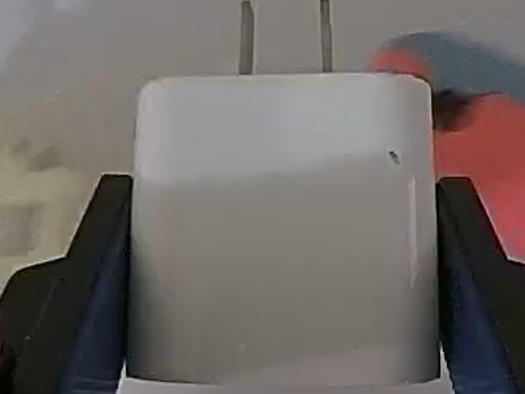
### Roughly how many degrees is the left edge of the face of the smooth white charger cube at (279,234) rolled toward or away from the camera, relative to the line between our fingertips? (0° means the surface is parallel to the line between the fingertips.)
9° away

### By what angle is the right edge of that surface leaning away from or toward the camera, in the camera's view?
8° toward

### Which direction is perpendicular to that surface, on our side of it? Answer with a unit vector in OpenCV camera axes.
[-0.16, -0.03, -0.99]

